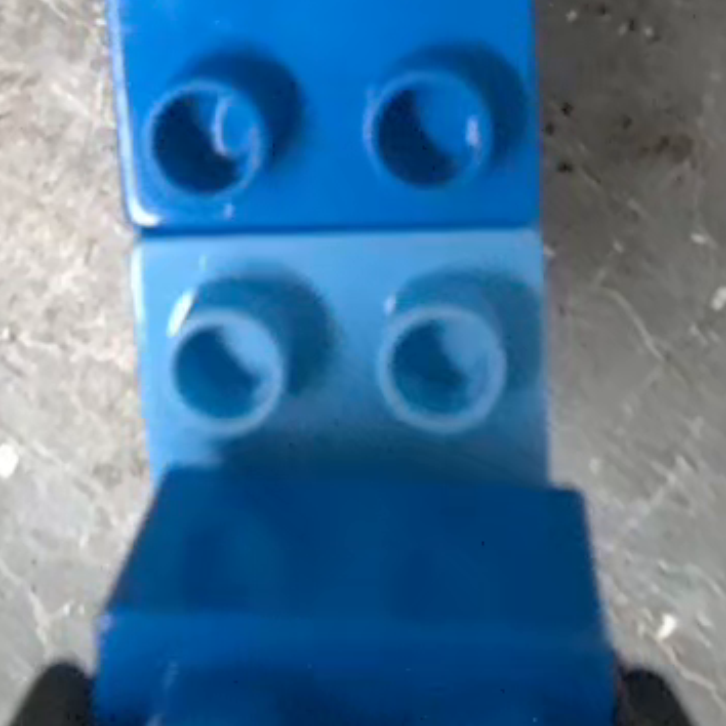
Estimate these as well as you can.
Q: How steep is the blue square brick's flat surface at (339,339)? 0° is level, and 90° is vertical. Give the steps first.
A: Normal (right, down, forward): [-0.02, 0.36, -0.93]
Up: [-0.09, 0.40, -0.91]
Result: 5°
